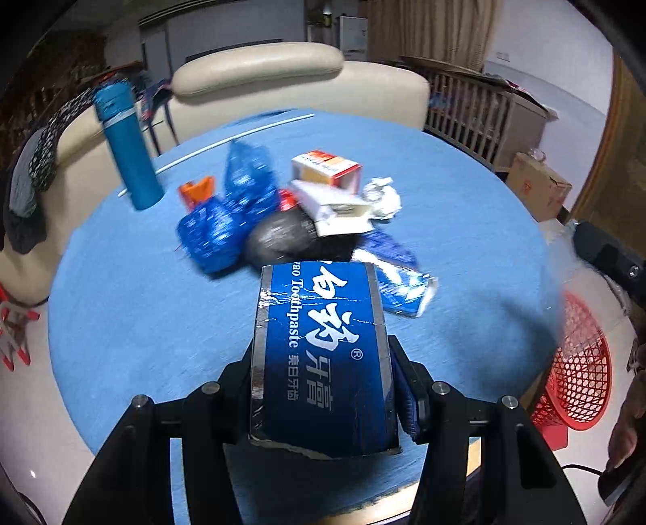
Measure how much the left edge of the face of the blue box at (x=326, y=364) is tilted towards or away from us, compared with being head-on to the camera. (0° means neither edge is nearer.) towards us by 4 degrees
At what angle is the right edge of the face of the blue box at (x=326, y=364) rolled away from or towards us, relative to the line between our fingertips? away from us by 2 degrees
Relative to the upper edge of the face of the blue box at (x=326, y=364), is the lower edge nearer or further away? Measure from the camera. nearer
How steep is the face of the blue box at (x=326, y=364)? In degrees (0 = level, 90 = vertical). 6 degrees
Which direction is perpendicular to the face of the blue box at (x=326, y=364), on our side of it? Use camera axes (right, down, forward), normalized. (0.06, -0.62, -0.78)
